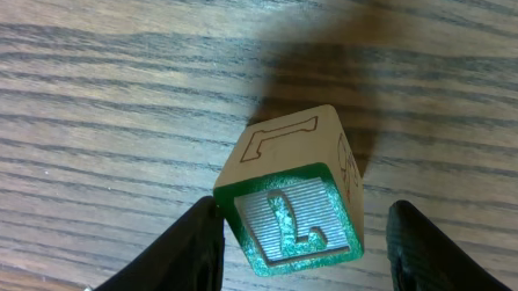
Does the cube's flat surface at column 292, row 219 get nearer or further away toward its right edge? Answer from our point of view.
nearer
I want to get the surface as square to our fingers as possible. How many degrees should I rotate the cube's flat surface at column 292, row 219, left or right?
turn it right by 4°
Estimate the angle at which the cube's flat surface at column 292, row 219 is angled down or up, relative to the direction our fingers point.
up by 7°
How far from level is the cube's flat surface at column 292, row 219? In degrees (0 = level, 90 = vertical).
4°
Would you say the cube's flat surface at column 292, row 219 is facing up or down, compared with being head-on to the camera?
down
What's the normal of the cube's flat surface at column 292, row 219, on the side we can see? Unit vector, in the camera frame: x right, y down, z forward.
x=-0.21, y=0.45, z=-0.87
